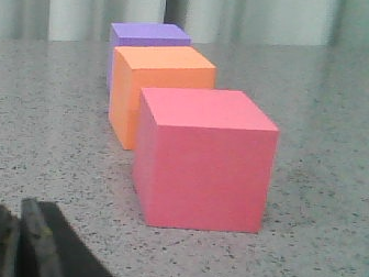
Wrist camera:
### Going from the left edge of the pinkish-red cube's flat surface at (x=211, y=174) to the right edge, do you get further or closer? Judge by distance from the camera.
Further.

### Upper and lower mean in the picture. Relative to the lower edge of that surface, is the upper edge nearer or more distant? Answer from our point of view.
Nearer.

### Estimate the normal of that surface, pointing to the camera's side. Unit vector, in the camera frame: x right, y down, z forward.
x=0.18, y=0.40, z=-0.90

